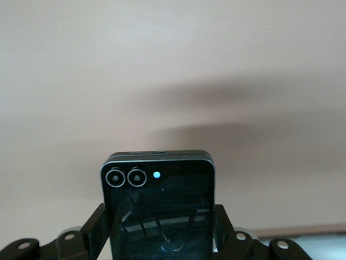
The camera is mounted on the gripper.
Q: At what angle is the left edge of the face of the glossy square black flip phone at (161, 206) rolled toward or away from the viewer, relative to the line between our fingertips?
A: 2 degrees toward.
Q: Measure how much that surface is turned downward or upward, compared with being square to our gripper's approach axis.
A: 10 degrees down.
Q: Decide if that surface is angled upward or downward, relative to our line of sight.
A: Down.
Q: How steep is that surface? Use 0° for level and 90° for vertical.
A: 8 degrees.
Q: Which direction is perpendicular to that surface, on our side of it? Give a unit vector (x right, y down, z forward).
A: x=0.04, y=0.25, z=-0.97
